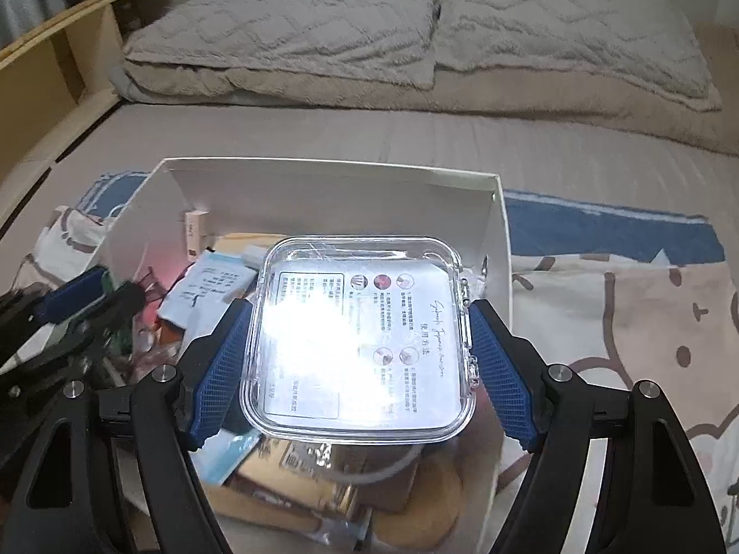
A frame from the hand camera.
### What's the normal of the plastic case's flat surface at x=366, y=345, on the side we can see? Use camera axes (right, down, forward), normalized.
x=-0.02, y=-0.40, z=-0.92

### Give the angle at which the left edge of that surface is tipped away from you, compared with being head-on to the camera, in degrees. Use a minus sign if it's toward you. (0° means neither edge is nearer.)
2

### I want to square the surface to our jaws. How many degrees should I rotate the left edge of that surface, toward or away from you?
Turn it 3 deg toward me.

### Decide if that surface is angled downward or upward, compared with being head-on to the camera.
Upward.

